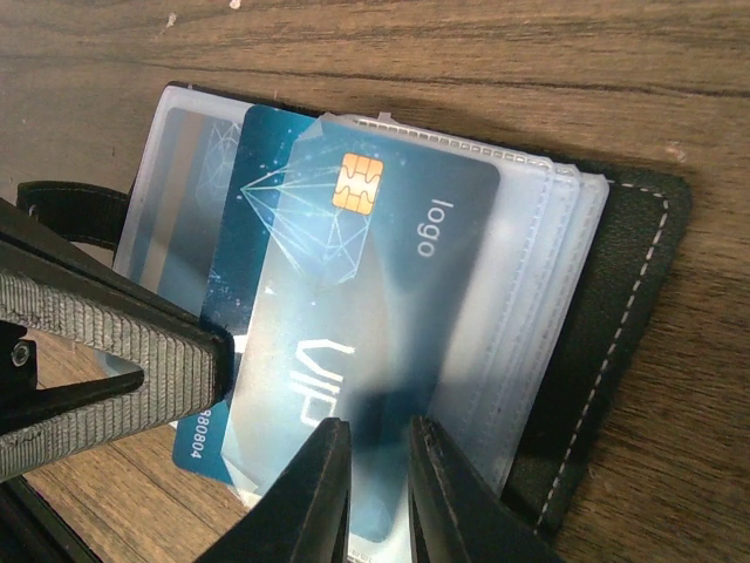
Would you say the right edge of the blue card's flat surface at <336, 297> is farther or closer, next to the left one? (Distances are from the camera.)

closer

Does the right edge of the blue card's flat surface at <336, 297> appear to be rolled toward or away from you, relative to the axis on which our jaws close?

toward

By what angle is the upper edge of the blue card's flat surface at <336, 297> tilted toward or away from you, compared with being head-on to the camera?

5 degrees toward

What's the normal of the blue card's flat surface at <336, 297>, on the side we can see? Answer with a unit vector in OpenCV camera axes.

(-0.39, 0.04, -0.92)

